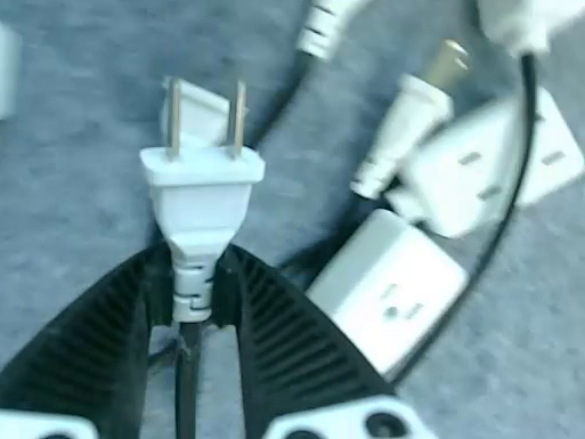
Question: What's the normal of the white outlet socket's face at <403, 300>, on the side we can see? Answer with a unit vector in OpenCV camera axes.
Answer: x=0.30, y=0.35, z=-0.89

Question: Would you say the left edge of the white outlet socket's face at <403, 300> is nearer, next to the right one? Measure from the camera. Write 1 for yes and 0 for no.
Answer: 1

